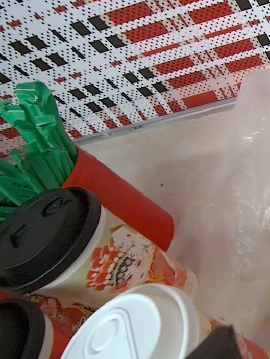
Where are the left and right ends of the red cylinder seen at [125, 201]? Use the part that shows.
[67, 157] and [175, 239]
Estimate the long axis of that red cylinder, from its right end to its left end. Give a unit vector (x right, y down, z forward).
(-0.62, -0.59, -0.51)
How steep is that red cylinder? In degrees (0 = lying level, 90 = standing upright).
87 degrees
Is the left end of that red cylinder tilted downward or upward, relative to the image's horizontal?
up
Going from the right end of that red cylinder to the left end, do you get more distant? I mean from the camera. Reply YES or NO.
NO
